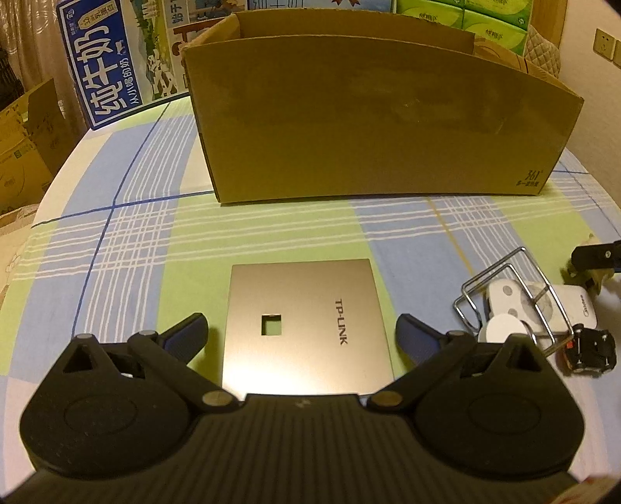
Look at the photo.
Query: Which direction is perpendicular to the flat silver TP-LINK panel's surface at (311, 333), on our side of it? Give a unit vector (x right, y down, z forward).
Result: (0.01, -0.63, -0.78)
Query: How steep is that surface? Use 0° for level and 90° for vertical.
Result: 2 deg
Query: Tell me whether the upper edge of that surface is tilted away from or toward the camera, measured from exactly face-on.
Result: away from the camera
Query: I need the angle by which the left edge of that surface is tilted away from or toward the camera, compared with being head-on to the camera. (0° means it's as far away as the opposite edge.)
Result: 1 deg toward the camera
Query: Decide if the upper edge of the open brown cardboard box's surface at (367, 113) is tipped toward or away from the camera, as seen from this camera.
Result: toward the camera
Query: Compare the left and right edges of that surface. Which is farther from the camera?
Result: the right edge
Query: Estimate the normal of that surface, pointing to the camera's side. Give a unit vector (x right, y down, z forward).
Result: (0.09, 0.81, -0.58)
